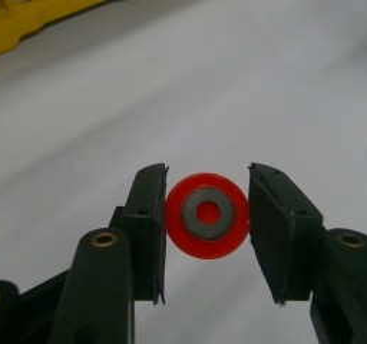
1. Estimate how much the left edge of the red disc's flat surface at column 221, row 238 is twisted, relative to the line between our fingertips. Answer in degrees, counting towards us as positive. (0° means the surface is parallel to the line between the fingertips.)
-6
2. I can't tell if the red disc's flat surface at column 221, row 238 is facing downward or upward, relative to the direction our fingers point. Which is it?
Up
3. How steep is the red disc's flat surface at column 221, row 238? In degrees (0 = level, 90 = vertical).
31°
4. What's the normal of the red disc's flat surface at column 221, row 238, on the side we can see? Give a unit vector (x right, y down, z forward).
x=-0.07, y=-0.05, z=-1.00
